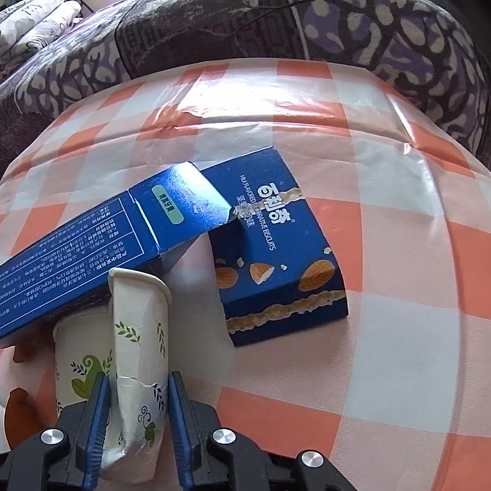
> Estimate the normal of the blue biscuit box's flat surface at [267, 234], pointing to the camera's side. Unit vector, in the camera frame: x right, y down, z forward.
[-0.19, -0.56, -0.81]
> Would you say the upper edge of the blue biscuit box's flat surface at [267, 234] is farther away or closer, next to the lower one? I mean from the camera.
farther away
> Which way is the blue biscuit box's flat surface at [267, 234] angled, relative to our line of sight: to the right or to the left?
left
